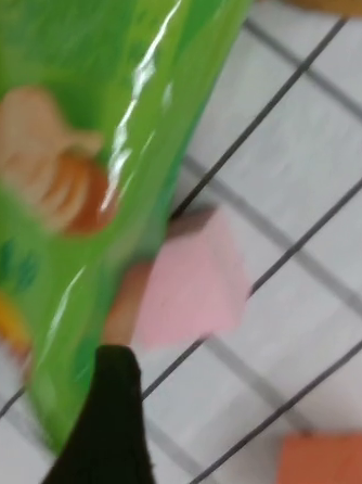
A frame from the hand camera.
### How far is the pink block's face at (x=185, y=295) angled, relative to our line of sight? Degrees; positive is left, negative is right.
14

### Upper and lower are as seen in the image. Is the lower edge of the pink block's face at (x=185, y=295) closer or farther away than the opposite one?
farther away

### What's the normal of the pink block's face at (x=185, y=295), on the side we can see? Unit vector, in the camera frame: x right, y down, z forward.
[-0.23, 0.28, -0.93]

